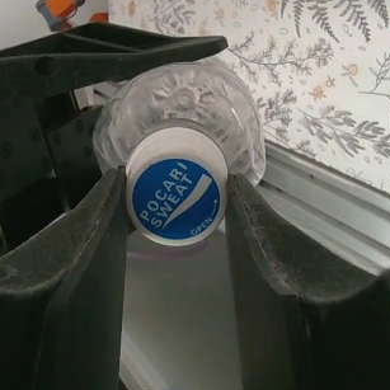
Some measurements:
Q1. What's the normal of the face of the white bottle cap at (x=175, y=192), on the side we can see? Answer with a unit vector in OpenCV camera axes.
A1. (0.01, 0.38, -0.93)

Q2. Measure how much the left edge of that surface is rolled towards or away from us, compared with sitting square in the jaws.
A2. 0°.

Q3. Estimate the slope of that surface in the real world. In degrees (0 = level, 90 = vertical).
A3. 56°.

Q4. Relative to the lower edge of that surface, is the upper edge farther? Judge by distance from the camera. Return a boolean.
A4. False

